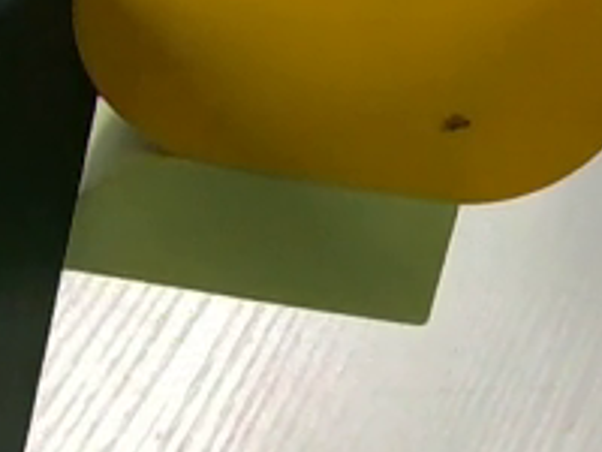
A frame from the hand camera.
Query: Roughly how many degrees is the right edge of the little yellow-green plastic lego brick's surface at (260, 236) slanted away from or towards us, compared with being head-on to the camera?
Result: 6 degrees towards
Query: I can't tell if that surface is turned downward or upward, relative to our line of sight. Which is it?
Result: Down
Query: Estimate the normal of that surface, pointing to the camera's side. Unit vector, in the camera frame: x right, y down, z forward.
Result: [-0.06, 0.64, -0.77]
